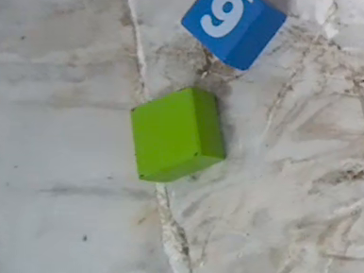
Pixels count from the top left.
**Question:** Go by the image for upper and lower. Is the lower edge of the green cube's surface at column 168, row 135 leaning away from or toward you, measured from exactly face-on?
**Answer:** toward

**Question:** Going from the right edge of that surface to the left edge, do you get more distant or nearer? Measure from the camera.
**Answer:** more distant

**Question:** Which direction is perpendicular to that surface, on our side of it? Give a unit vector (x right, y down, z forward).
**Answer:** x=-0.65, y=-0.17, z=-0.74

